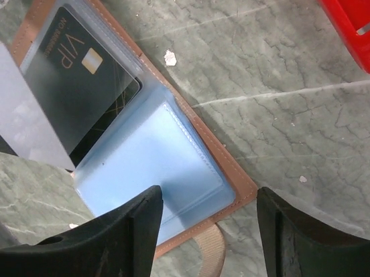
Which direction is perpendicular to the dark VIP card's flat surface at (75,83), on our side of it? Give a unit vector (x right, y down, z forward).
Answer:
(-0.37, 0.34, -0.87)
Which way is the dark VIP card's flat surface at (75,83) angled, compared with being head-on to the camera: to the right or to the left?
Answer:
To the left.
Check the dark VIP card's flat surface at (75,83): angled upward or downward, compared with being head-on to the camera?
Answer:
Downward.
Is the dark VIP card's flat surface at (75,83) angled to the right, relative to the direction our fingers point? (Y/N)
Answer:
N
